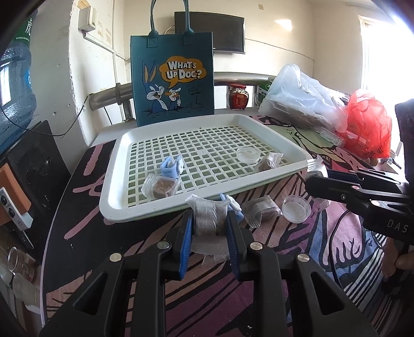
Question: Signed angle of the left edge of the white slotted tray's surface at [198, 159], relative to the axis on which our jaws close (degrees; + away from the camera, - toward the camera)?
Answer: 1

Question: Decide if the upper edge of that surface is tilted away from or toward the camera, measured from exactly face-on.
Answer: Away

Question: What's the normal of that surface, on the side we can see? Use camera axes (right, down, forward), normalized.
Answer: [-0.01, -0.81, -0.58]

